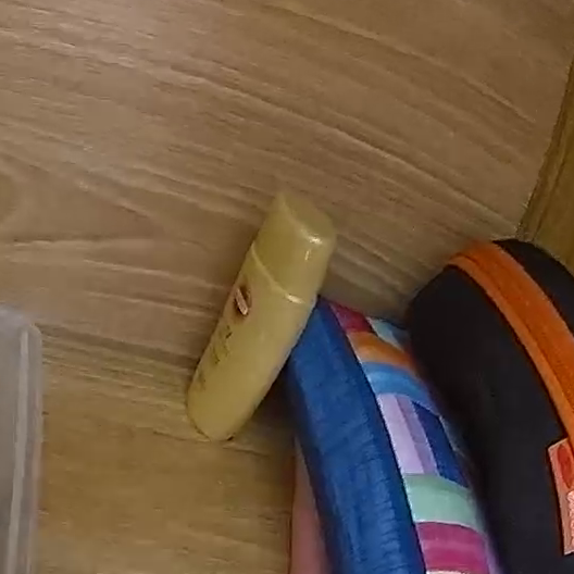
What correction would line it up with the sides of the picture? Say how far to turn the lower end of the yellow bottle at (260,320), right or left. turn it 23° right
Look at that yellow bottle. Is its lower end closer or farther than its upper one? farther
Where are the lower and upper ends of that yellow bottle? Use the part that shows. (204,436) and (306,200)
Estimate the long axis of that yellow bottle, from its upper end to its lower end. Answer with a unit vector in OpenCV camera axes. x=-0.40, y=0.84, z=0.38
